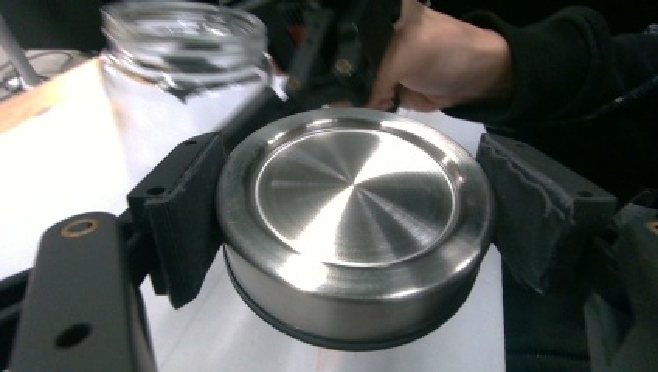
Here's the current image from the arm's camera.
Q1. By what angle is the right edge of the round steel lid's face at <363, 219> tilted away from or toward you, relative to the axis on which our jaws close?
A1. 0°.

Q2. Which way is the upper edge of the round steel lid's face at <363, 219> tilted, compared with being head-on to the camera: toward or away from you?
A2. Away from me.

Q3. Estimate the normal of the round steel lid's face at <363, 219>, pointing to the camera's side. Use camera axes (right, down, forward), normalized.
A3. (0.00, -0.68, -0.73)

